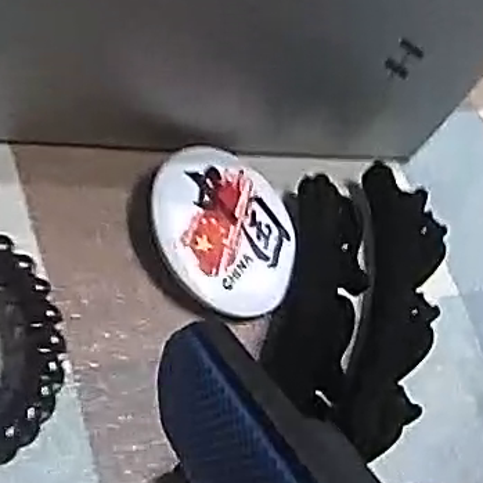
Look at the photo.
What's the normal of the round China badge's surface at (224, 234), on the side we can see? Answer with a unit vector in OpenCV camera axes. x=0.59, y=-0.43, z=-0.69
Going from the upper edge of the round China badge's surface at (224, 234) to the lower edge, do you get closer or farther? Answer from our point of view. closer
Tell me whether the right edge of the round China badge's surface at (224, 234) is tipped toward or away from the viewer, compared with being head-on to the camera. away
